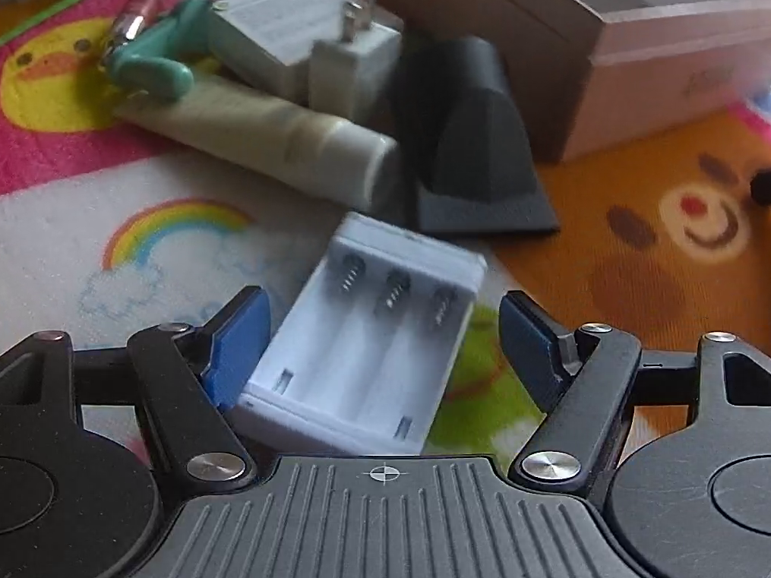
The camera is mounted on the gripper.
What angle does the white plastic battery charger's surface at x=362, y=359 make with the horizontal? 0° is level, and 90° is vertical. 2 degrees
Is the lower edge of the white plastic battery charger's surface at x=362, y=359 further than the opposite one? no
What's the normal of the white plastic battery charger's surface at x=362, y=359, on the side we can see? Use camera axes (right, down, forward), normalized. x=0.06, y=-0.60, z=-0.80
